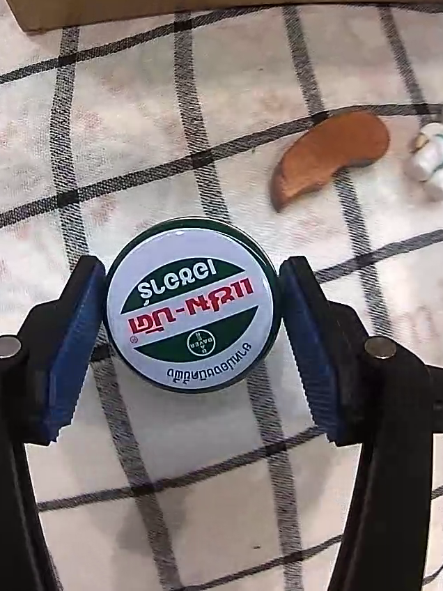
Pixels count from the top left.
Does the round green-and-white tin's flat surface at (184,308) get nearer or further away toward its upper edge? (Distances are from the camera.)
nearer
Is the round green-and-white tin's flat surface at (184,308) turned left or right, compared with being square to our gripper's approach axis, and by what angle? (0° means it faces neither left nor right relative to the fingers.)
left by 7°
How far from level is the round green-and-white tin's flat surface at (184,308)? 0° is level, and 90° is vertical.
10°
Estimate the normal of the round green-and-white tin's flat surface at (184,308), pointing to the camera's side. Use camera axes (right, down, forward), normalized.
(-0.02, 0.12, -0.99)
